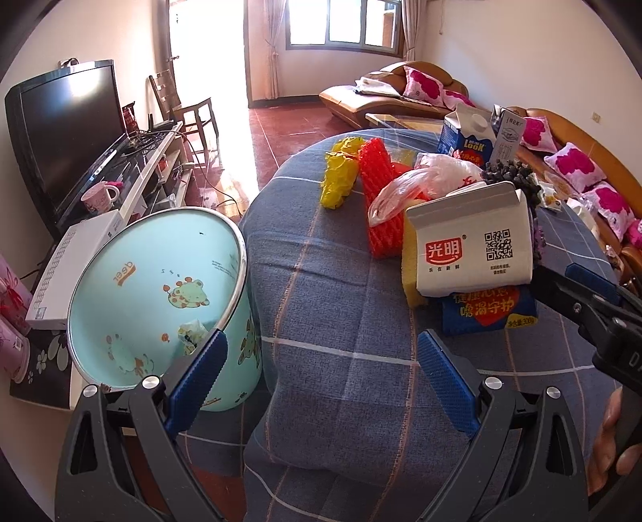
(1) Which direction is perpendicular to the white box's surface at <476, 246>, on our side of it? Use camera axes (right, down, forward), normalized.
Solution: [-0.67, -0.16, -0.72]
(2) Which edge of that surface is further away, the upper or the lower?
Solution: Upper
